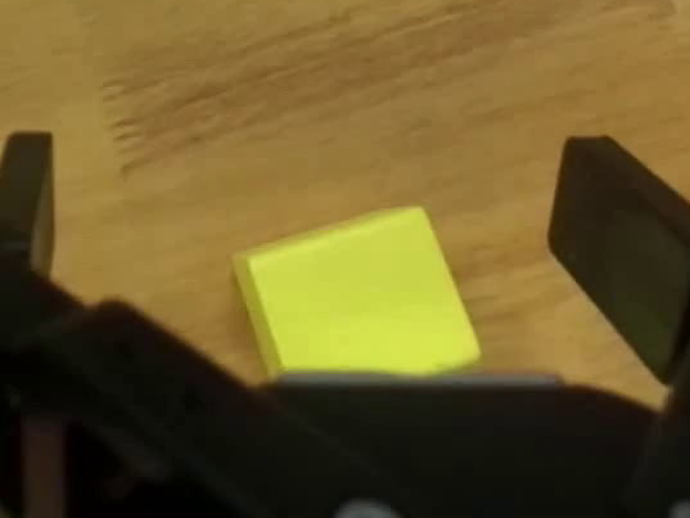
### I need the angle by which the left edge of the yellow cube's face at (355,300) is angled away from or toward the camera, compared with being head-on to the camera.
8 degrees toward the camera

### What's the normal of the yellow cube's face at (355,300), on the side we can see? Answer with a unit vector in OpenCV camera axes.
(0.12, -0.15, -0.98)

